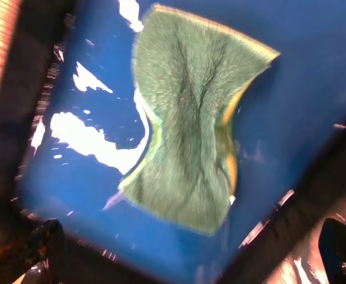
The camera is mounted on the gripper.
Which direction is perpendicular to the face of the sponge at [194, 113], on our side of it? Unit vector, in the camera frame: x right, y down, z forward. (-0.16, 0.32, -0.93)
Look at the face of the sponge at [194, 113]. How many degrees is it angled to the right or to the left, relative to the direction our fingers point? to the left by 5 degrees
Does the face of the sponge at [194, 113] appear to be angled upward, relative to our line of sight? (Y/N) N
